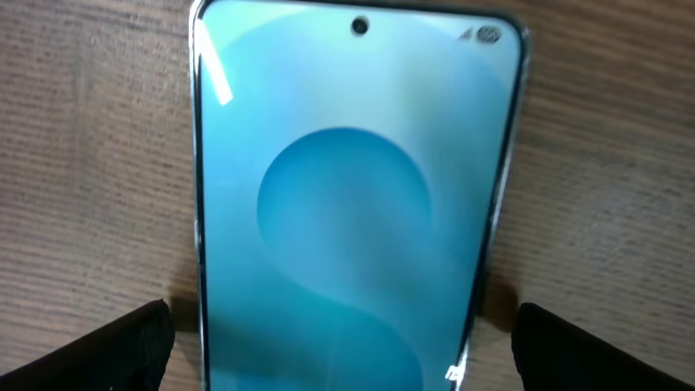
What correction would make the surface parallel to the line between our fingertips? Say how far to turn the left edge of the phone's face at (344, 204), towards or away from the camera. 0 degrees
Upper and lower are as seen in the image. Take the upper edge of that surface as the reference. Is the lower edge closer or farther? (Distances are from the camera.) farther
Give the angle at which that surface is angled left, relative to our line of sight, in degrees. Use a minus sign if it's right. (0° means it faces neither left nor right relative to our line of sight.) 1
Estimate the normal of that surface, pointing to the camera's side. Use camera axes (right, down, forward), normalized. [0.00, 0.26, -0.97]
